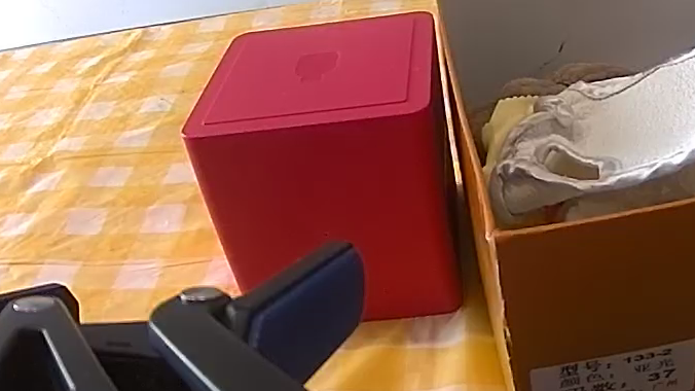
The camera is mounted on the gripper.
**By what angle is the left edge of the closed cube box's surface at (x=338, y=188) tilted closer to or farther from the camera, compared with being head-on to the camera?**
Farther by 7°.

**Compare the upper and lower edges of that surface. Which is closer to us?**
Upper.

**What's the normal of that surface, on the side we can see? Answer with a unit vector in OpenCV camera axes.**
[-0.09, 0.56, -0.82]

